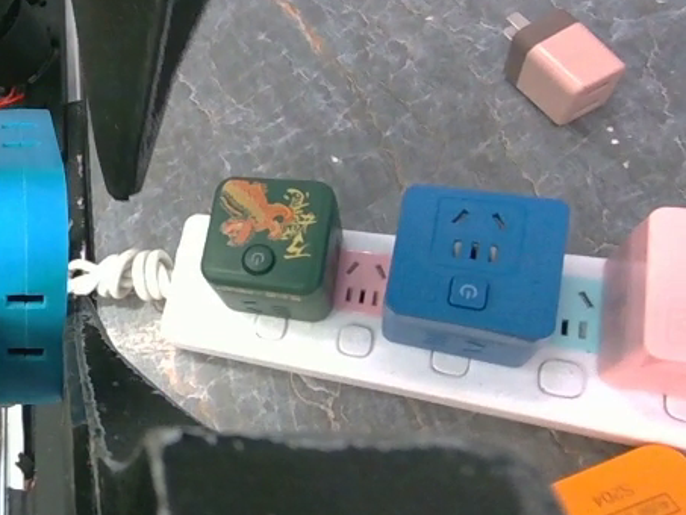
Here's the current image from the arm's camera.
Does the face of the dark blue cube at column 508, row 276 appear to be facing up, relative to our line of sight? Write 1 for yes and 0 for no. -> 1
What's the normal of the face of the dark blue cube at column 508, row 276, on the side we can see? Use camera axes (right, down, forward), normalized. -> x=-0.04, y=-0.32, z=-0.95
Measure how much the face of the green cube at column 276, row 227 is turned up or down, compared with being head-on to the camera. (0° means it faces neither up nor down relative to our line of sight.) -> Up by 21 degrees.
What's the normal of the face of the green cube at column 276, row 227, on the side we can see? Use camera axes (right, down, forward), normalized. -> x=-0.05, y=-0.32, z=-0.95
